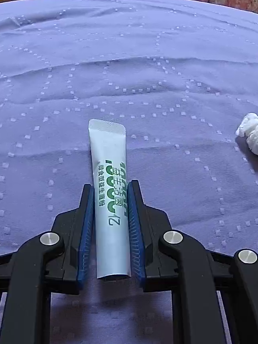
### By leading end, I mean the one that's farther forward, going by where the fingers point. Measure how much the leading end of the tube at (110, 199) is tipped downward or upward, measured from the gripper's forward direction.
Up by 27 degrees.

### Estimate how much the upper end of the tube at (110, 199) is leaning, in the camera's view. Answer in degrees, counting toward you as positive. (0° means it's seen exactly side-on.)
-36

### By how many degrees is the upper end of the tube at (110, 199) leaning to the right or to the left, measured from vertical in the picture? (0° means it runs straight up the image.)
Left by 3 degrees.

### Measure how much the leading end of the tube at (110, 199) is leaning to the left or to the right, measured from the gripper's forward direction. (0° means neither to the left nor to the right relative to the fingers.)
Left by 2 degrees.

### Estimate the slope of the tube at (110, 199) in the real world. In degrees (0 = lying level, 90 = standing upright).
7 degrees.

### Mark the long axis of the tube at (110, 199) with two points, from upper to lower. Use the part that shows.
(107, 118) and (114, 280)

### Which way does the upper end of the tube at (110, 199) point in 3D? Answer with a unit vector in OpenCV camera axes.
x=-0.09, y=-0.79, z=0.61

